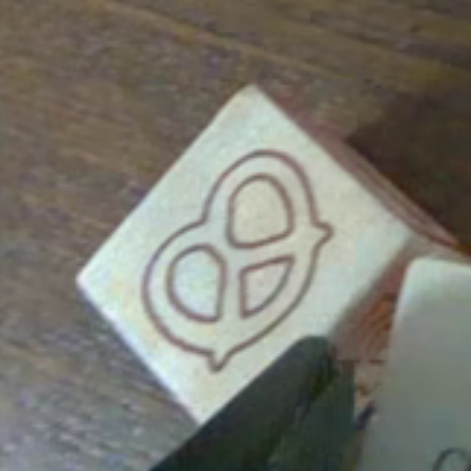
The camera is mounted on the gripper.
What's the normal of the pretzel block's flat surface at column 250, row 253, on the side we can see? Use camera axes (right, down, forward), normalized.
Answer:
x=-0.47, y=-0.17, z=-0.86
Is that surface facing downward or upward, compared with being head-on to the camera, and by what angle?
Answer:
up by 10°
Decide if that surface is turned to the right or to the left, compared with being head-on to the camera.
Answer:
left
